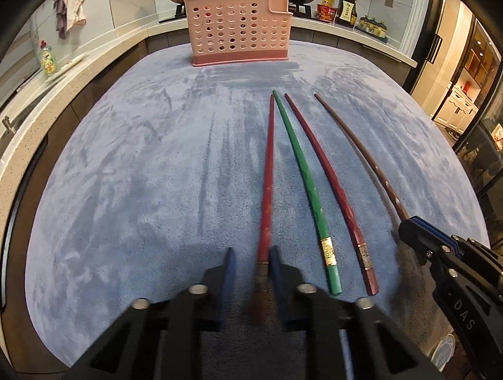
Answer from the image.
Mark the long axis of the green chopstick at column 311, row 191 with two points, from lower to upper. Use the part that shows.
column 336, row 295 and column 273, row 90

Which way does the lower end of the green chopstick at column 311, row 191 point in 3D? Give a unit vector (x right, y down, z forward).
(0.10, 0.83, -0.55)

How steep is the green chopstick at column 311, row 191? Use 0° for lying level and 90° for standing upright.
1°.

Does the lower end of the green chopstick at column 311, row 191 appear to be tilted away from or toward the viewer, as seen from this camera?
Toward the viewer.

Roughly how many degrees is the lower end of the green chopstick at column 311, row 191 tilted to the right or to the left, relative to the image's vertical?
To the right by 17°.

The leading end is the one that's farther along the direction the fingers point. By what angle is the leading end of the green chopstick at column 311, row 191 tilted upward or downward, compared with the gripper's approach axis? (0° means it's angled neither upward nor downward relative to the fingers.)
Upward by 45°.

